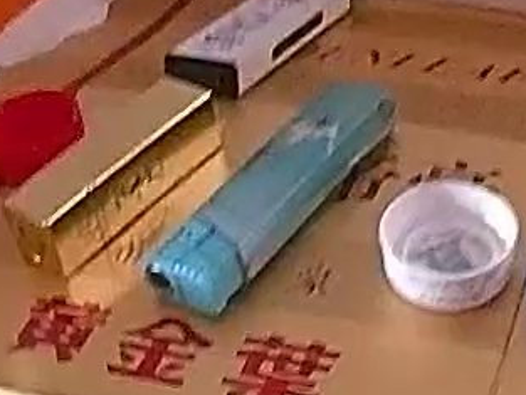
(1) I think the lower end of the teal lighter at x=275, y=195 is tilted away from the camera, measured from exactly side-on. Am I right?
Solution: No.
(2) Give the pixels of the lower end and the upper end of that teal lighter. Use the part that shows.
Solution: x=172, y=308 and x=381, y=85
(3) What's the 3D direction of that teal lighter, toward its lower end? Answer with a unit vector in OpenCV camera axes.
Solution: [-0.56, 0.59, -0.58]
